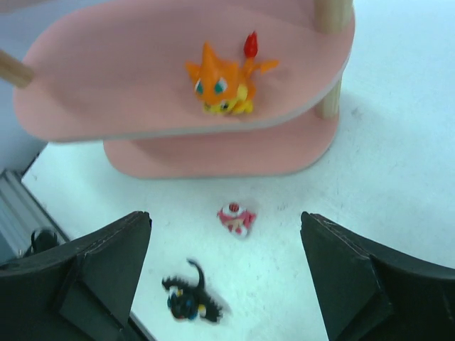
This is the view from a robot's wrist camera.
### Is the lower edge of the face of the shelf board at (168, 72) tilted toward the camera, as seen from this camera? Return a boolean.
true

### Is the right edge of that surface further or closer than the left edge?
closer

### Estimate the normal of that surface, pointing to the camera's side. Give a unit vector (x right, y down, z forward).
[-0.30, -0.23, -0.93]

